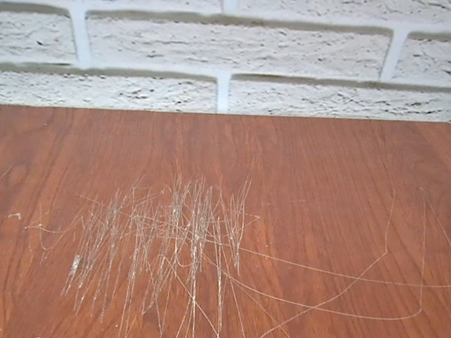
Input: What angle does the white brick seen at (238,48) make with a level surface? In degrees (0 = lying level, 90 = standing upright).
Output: 1°
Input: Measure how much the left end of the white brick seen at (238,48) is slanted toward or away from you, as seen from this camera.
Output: toward me by 6°
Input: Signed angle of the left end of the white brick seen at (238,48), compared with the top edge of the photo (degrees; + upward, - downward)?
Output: 4
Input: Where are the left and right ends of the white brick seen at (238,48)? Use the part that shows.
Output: (89,37) and (384,60)
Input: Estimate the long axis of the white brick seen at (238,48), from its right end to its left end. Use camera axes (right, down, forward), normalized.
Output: [-1.00, -0.03, -0.07]
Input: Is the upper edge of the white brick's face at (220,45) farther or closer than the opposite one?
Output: closer
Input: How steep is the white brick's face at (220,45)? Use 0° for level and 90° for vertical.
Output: 88°
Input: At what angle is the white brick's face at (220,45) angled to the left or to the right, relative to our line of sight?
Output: to the right by 2°
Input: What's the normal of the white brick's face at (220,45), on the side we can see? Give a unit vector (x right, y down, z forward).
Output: [0.04, 0.52, -0.85]
